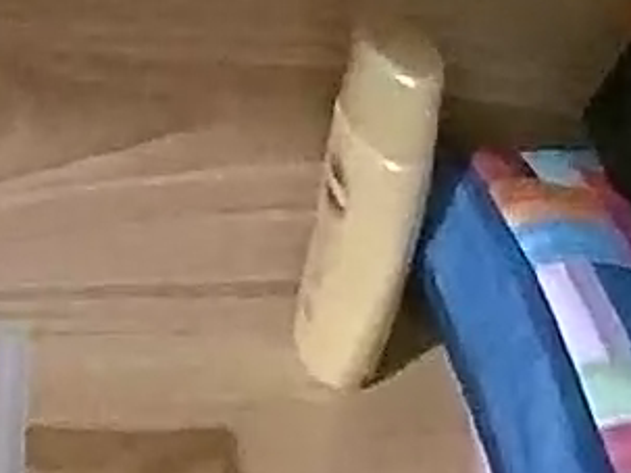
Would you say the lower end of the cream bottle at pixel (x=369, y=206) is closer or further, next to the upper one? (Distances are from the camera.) further
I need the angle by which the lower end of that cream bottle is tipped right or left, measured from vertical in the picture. 11 deg left
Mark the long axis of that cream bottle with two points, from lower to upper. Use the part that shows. (x=327, y=385) and (x=399, y=24)
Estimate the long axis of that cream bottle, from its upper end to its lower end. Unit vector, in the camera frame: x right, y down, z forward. x=-0.17, y=0.83, z=0.53
